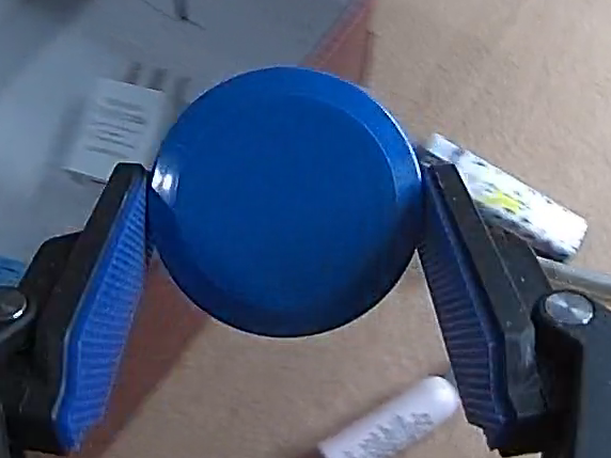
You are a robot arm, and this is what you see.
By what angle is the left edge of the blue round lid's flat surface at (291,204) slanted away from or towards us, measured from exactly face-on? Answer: 0 degrees
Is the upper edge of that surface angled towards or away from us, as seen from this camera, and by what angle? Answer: 1 degree towards us
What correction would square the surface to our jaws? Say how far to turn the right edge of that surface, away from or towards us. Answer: Turn it 1 degree away from us
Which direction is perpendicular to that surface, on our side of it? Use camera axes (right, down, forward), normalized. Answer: x=0.02, y=0.06, z=-1.00
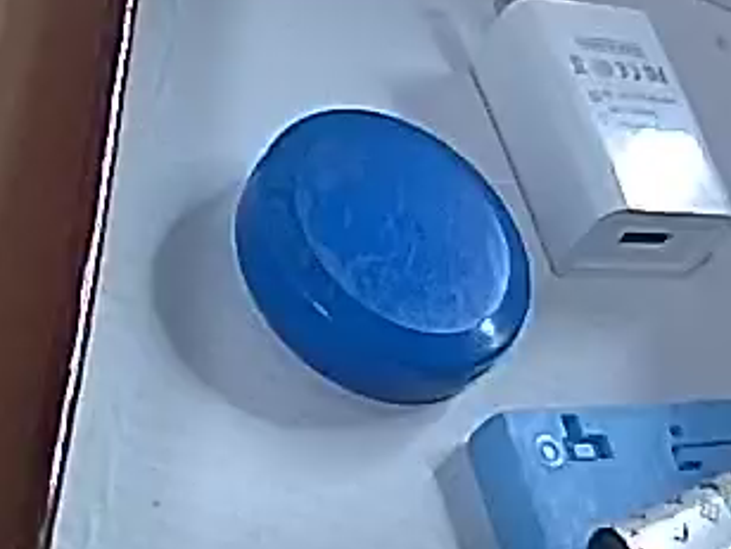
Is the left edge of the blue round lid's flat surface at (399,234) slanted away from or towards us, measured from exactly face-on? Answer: Towards us
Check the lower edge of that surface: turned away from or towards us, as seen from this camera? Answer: Towards us
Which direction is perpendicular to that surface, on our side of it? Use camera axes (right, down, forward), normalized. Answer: x=0.44, y=-0.54, z=-0.71
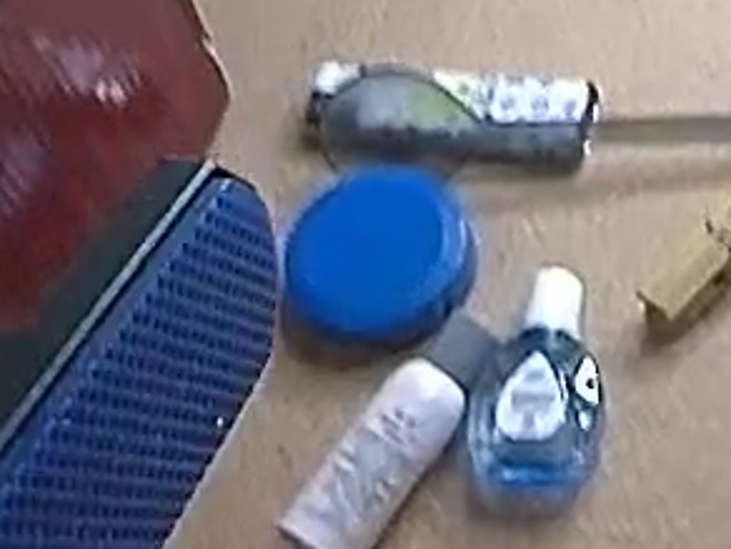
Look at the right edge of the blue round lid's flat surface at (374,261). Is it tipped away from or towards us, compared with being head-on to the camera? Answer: Towards us
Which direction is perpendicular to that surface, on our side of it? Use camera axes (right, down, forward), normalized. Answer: x=-0.32, y=-0.51, z=-0.80
